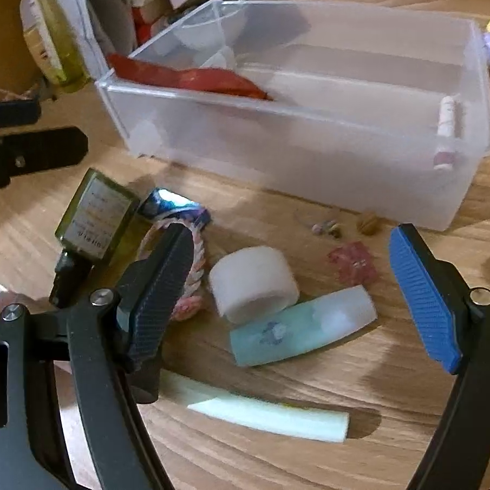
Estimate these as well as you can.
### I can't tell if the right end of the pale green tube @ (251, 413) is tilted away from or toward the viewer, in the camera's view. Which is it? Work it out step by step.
Ends: right (348, 429); left (157, 382)
Axis, left to right (right, down, forward): [0.94, 0.16, -0.30]
Result: Toward the viewer.

